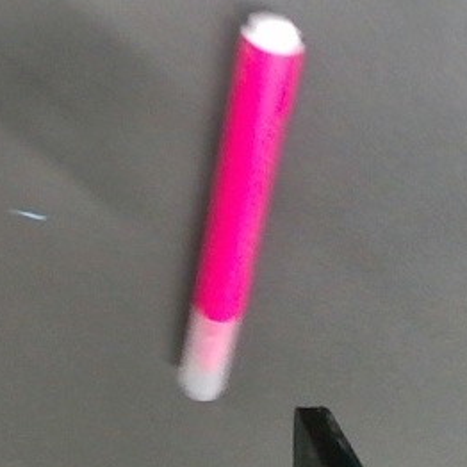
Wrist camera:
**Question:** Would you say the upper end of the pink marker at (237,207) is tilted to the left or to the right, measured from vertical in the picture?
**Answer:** To the right

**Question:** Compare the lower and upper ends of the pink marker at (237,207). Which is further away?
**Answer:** The lower end

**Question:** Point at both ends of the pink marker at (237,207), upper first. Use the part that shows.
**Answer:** (276,14) and (199,400)

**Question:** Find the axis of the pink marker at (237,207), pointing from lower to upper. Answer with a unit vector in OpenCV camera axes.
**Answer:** [0.17, -0.83, -0.54]

